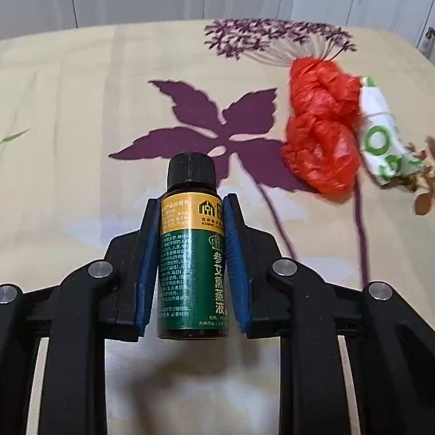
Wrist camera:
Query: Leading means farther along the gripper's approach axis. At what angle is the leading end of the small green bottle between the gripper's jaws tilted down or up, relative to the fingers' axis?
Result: up by 39°
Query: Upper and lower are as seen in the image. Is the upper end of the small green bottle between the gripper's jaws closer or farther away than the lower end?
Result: farther away
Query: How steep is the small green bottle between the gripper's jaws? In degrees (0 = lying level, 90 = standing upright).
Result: 10°
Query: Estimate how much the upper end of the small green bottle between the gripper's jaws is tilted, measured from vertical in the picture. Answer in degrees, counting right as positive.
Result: -1
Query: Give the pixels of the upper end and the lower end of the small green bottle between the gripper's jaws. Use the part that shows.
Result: (191, 152) and (194, 338)
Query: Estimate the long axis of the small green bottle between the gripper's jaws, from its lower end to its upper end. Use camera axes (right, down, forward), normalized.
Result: [-0.05, -0.94, 0.34]
